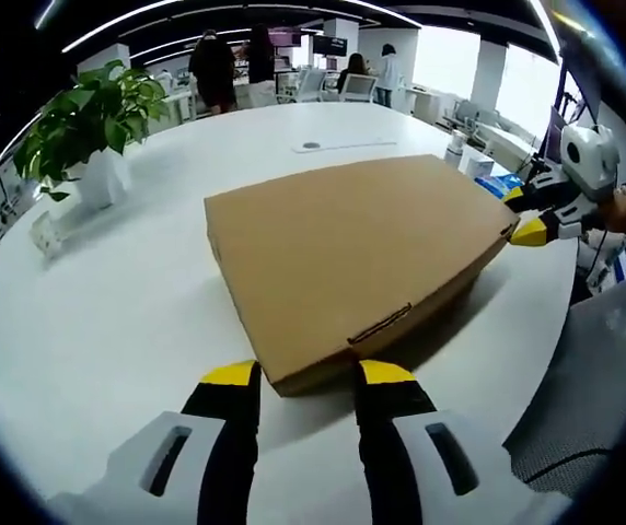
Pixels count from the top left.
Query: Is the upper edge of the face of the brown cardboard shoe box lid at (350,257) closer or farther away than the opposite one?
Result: farther away
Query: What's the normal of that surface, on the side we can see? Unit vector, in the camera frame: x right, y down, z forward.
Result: x=0.02, y=-0.64, z=-0.76
